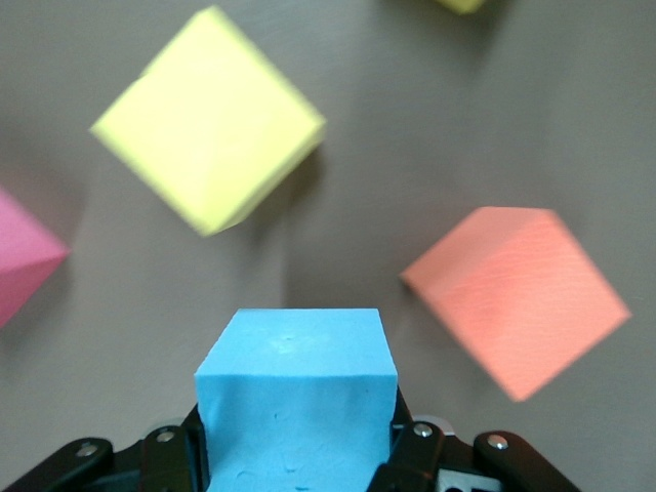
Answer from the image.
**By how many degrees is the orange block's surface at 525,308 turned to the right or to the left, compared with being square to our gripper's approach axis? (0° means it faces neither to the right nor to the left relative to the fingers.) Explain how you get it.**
Normal (right, down, forward): x=0.00, y=0.14, z=-0.99
Fingers: x=0.00, y=-0.11, z=0.99
Result: 0 degrees

